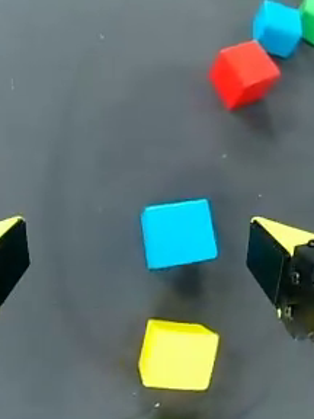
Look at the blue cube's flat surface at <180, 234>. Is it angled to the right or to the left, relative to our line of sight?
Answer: Right.
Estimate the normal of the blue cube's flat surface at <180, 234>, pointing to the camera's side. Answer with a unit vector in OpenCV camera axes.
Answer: x=0.08, y=-0.16, z=-0.98
